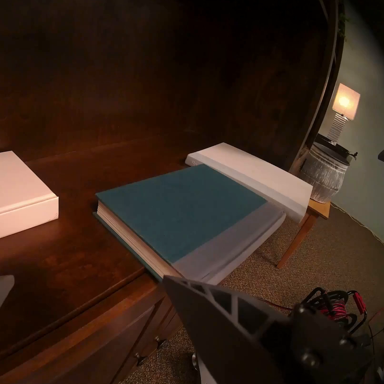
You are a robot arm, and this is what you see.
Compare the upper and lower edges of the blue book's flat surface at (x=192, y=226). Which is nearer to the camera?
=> The lower edge
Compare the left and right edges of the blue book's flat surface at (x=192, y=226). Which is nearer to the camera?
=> The left edge
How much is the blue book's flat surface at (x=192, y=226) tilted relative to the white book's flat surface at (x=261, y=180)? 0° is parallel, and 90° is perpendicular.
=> 1°
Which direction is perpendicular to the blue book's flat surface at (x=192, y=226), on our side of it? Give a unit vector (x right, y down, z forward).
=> x=0.34, y=-0.83, z=-0.45
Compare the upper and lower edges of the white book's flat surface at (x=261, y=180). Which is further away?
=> The upper edge
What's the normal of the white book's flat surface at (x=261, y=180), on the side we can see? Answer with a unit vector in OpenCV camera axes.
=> x=0.33, y=-0.83, z=-0.45
